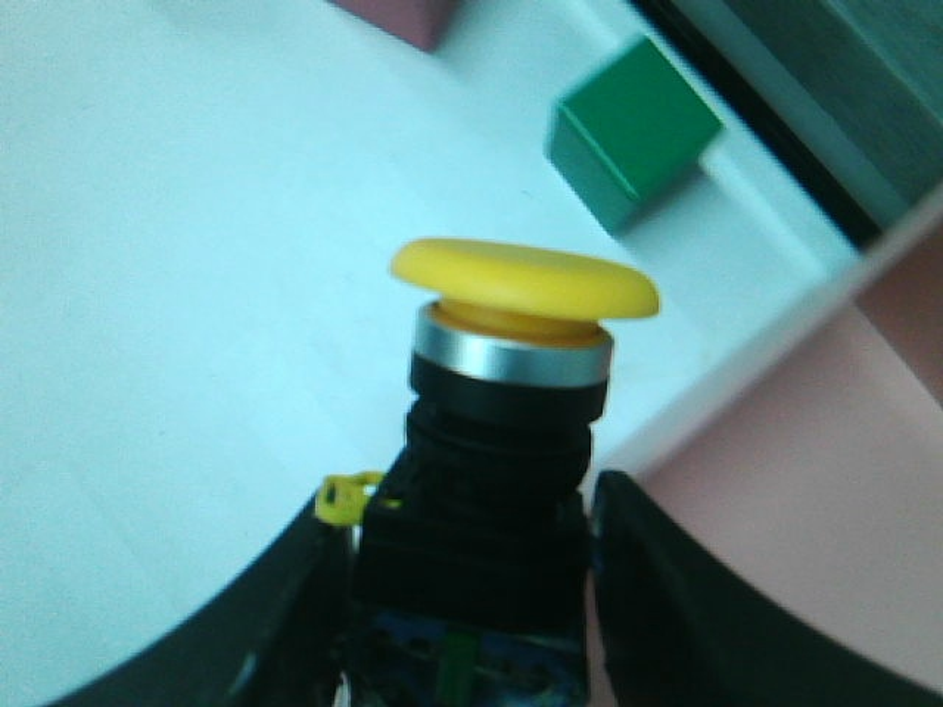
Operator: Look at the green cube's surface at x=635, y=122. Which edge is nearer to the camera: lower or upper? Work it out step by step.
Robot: Normal (right, down, forward): (-0.05, -0.09, -1.00)
Result: Lower
